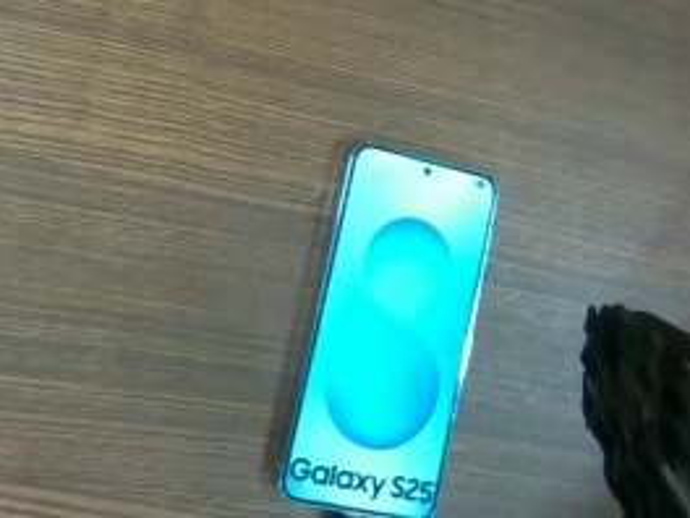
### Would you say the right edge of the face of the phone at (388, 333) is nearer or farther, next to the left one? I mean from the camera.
Farther.

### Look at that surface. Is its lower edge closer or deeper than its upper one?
Deeper.

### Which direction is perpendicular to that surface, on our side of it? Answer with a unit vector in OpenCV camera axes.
(0.37, 0.13, -0.92)

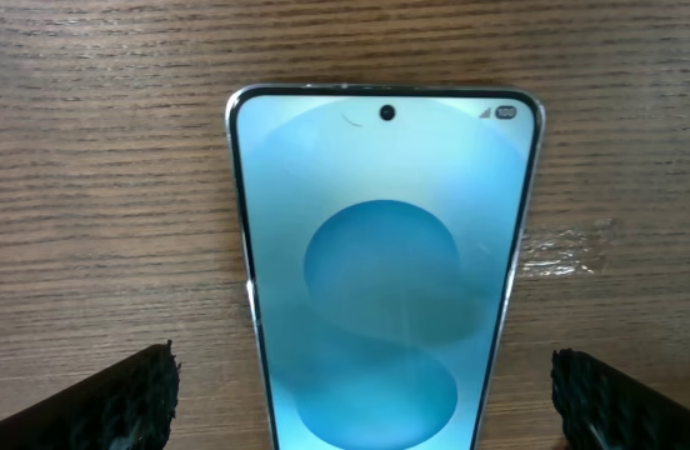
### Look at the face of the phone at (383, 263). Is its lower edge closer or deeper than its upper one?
Deeper.

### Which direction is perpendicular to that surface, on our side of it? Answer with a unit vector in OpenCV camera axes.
(-0.03, 0.43, -0.90)

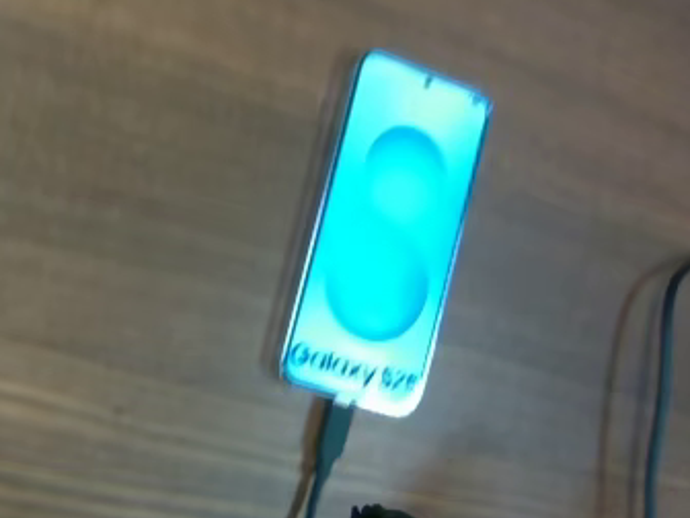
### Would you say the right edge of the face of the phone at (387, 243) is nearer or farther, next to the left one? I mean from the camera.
Farther.

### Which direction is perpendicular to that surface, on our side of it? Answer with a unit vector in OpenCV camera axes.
(0.57, -0.03, -0.82)

